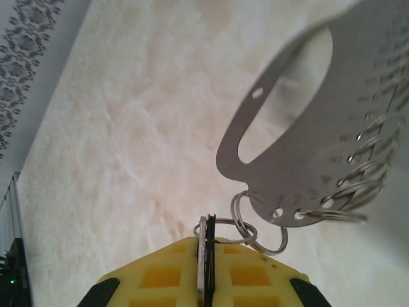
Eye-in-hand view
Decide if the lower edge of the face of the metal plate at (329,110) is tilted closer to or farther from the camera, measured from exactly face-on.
closer
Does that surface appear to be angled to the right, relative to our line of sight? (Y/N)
N
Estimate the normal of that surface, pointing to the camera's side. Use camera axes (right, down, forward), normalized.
[-0.72, -0.37, -0.59]
